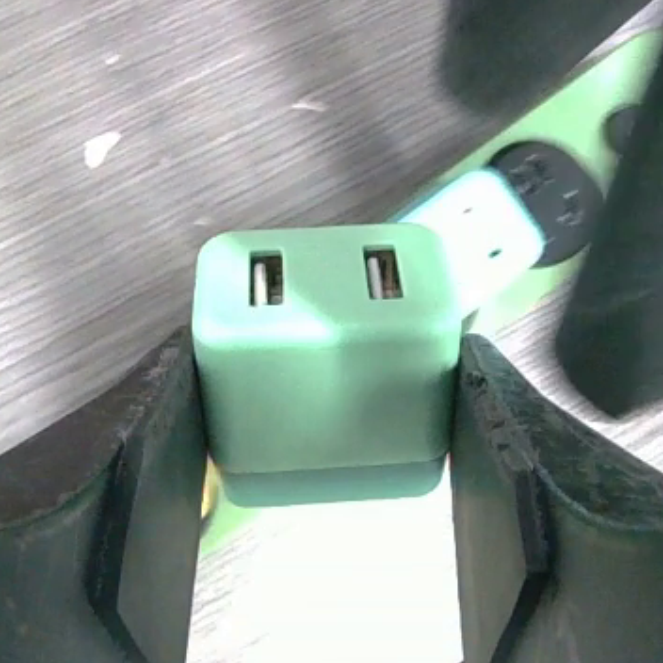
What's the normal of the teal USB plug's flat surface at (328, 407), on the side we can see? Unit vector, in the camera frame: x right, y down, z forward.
[0.05, 0.67, -0.74]
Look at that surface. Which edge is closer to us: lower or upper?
the upper edge
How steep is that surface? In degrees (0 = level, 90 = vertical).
40°
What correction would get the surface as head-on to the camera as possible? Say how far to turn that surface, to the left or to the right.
turn it to the left by 4°
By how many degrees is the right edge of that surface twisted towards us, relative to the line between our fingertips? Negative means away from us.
-3
